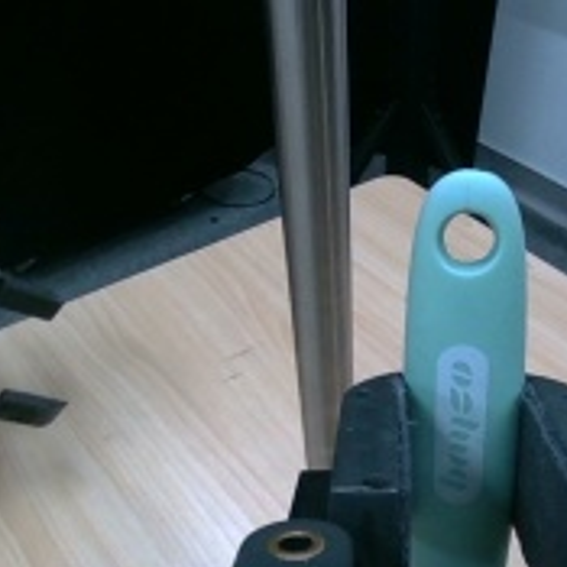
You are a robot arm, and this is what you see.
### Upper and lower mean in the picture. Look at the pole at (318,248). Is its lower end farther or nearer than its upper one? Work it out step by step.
Ends: lower (327,468); upper (308,1)
Axis, upper to lower (right, down, forward): [0.06, 0.82, 0.57]
Result: Farther

